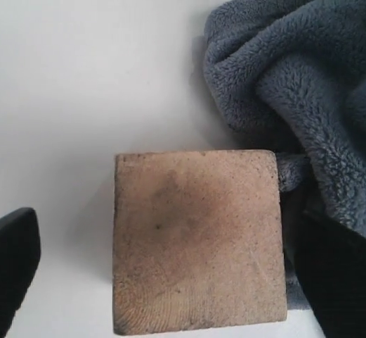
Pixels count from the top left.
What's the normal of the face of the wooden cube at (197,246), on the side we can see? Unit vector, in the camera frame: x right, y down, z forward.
[0.18, -0.08, -0.98]
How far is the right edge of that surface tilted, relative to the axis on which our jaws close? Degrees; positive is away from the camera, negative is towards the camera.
6
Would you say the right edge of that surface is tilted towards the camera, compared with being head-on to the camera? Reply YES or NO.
NO
